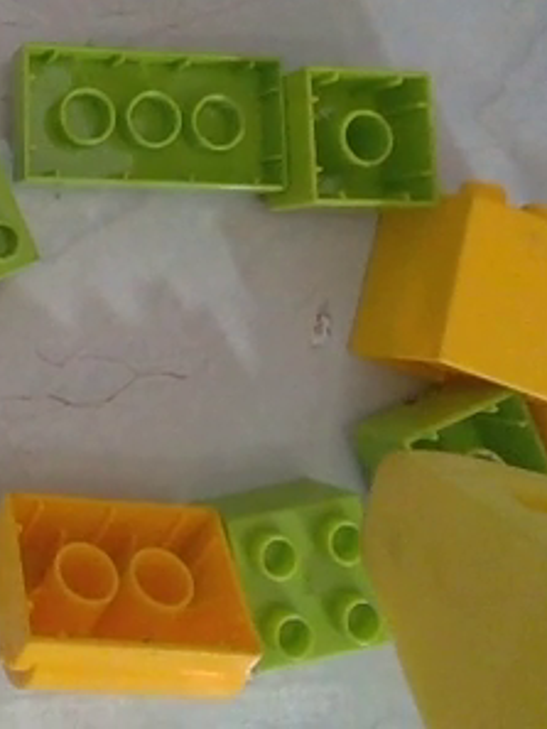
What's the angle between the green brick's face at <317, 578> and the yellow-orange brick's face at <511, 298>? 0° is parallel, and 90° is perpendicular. 5°.
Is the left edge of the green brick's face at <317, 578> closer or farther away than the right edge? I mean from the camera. Closer.
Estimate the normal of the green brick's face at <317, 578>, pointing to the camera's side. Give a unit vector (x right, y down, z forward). (0.42, 0.05, -0.91)
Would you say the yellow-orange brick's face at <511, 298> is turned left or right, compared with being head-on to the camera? Right.
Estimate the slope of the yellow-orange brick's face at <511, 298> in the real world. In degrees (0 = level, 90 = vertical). 0°.
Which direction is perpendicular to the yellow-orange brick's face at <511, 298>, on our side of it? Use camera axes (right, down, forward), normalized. (0.50, 0.05, -0.87)
